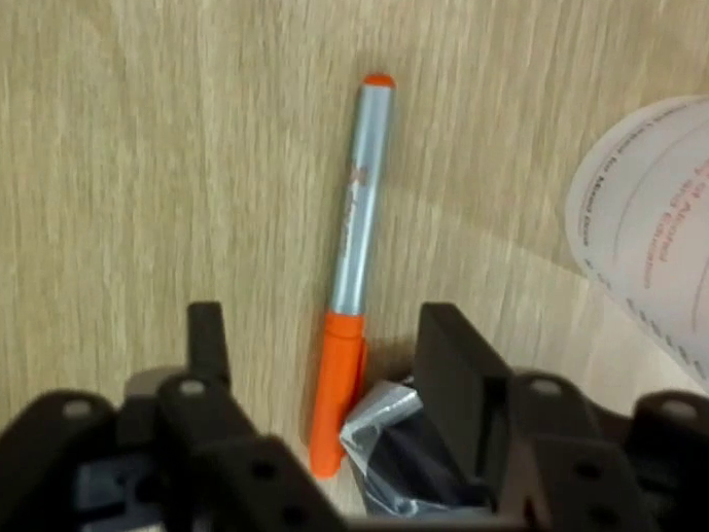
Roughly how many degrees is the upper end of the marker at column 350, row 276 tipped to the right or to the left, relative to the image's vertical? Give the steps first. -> Ends: upper column 378, row 74; lower column 322, row 477
Result: To the right by 8°
